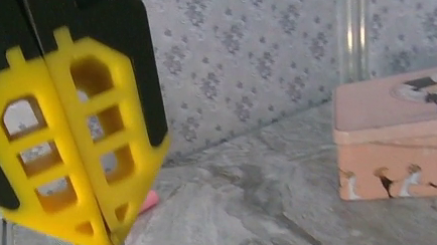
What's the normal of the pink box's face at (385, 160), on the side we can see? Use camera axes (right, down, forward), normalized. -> (-0.20, 0.37, -0.91)
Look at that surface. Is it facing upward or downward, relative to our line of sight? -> Downward.
